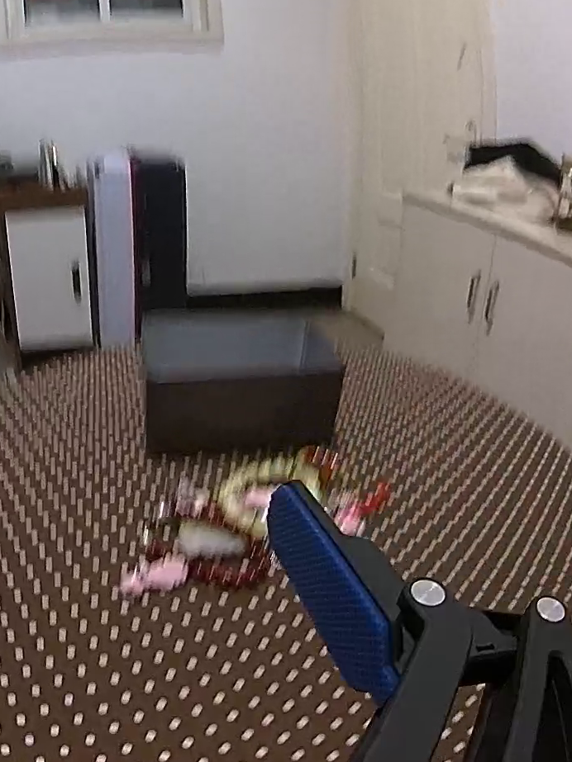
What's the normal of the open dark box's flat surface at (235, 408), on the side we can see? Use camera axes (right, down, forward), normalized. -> [0.29, 0.49, -0.82]
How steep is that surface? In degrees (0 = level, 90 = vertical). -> 89 degrees
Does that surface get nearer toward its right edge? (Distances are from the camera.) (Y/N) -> N
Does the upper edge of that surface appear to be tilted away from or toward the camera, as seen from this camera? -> Toward
